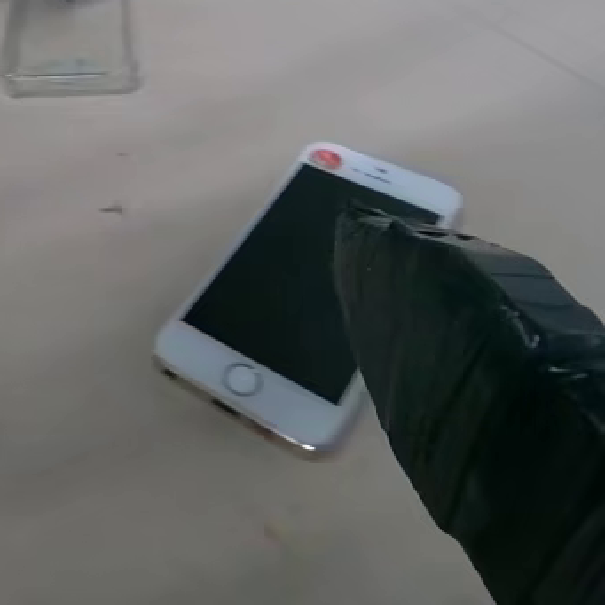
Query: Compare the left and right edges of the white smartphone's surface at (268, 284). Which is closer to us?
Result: The left edge
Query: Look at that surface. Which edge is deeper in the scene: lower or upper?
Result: The upper edge
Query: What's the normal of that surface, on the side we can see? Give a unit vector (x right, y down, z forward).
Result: (0.16, -0.59, -0.79)
